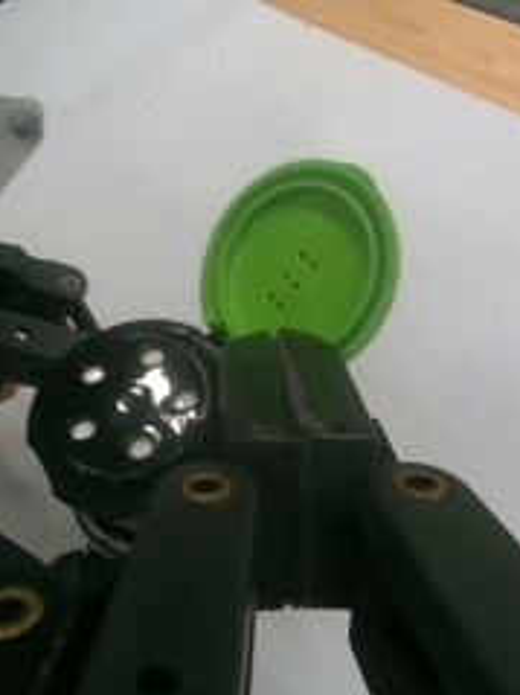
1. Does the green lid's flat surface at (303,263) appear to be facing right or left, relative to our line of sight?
left
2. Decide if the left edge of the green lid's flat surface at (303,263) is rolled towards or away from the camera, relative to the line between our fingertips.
away
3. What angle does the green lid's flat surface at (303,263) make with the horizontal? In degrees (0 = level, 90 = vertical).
43°
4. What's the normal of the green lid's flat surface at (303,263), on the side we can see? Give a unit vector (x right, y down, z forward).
[-0.38, 0.10, -0.92]
